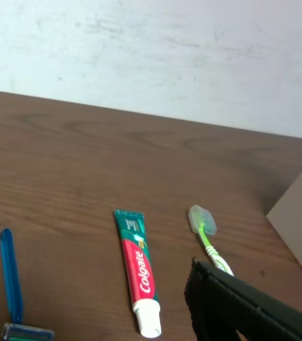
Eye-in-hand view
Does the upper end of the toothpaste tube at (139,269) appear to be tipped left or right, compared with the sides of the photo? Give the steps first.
Ends: upper (128,208); lower (150,337)
Result: left
